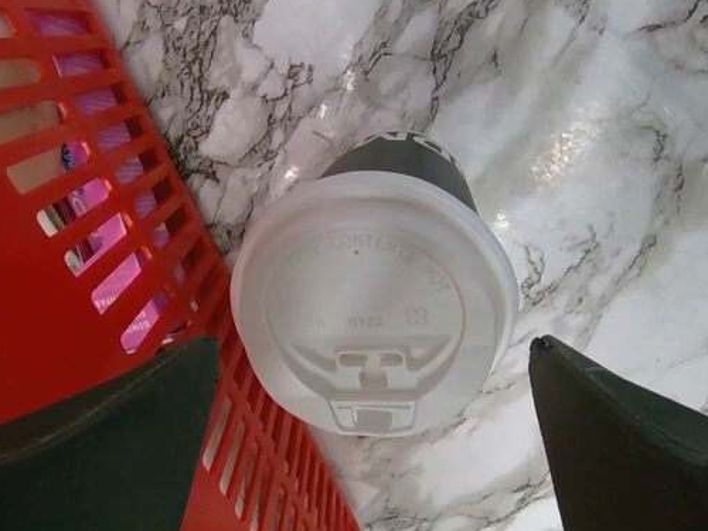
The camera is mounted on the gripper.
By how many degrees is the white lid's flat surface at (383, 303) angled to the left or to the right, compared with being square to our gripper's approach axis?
To the left by 7 deg

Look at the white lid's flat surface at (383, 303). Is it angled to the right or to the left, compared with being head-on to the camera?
To the left

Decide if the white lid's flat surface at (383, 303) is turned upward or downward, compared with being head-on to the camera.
Downward

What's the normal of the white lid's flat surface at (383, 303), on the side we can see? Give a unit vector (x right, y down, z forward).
x=-0.18, y=0.50, z=-0.85

